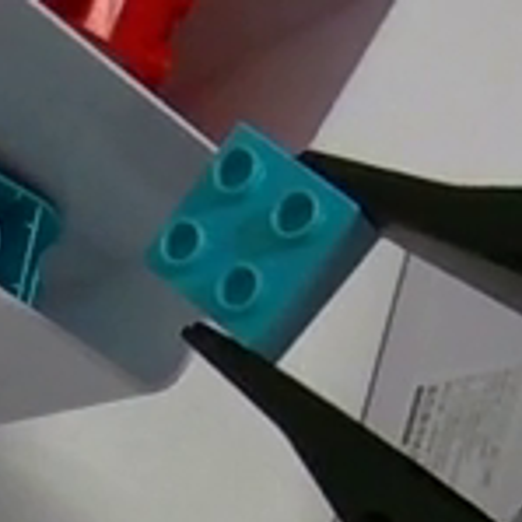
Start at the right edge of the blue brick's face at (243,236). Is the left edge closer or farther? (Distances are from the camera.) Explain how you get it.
Normal (right, down, forward): x=-0.26, y=-0.25, z=-0.93
Result: Farther
